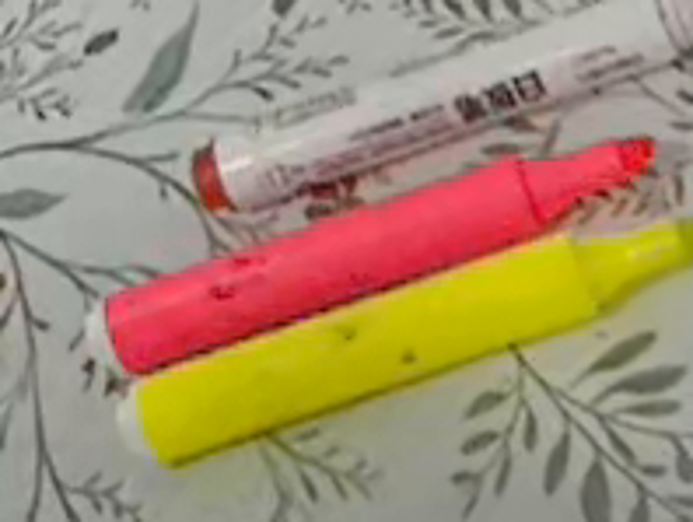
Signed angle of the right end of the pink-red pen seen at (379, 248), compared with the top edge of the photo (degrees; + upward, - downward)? 19
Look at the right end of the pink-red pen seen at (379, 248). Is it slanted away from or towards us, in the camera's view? towards
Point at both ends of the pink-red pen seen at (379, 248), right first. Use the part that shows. (657, 151) and (106, 344)
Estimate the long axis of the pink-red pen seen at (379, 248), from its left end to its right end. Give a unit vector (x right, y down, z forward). x=0.93, y=-0.31, z=-0.21
